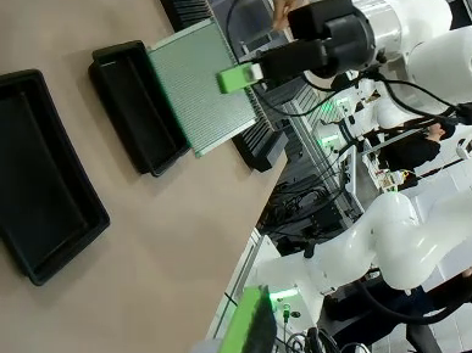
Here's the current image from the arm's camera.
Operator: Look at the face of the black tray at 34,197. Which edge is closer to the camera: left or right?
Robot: left
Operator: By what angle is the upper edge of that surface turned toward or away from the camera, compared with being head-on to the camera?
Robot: away by 24 deg
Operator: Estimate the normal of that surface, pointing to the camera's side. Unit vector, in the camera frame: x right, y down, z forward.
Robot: (0.81, -0.37, -0.45)
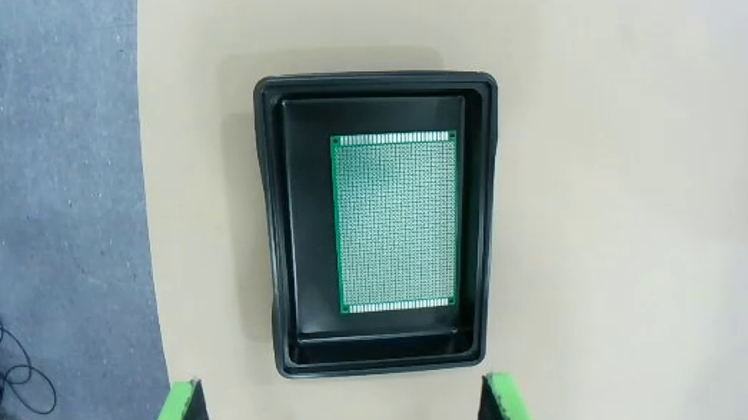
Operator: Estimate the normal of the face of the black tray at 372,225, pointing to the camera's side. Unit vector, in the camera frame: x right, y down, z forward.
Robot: (0.11, 0.25, -0.96)
